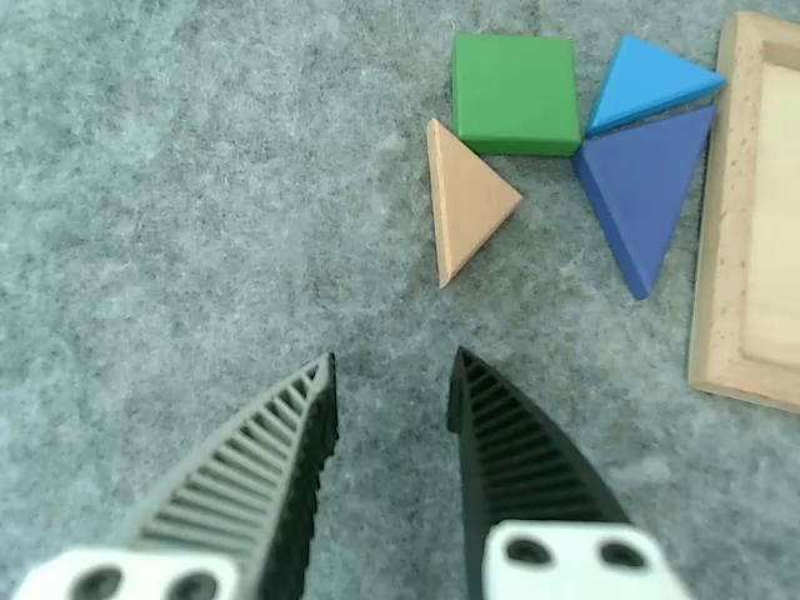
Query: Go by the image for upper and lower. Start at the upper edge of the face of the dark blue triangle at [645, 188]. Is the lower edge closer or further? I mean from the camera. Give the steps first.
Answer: Normal (right, down, forward): (0.08, -0.24, -0.97)
Result: Closer.
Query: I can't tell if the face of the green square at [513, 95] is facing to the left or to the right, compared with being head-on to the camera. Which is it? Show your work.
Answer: Normal (right, down, forward): (0.07, -0.24, -0.97)
Result: Right.
